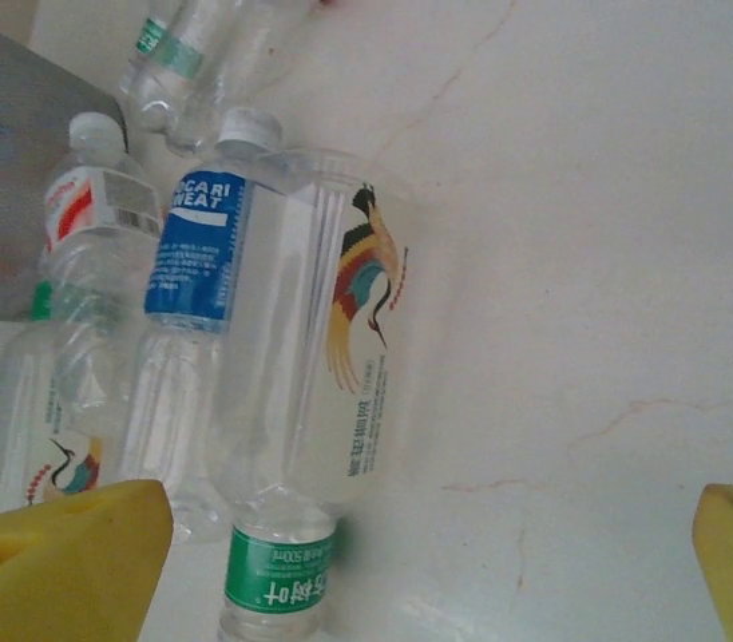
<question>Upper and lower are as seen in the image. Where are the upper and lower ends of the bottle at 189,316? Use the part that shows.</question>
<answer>233,104 and 144,541</answer>
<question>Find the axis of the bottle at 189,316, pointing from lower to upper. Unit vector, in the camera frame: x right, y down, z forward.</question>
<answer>[0.15, -0.98, 0.13]</answer>
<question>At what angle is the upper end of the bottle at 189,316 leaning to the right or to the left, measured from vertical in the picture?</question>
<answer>right by 11 deg</answer>
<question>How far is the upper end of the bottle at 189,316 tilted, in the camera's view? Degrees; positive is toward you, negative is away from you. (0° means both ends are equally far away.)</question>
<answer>-6</answer>
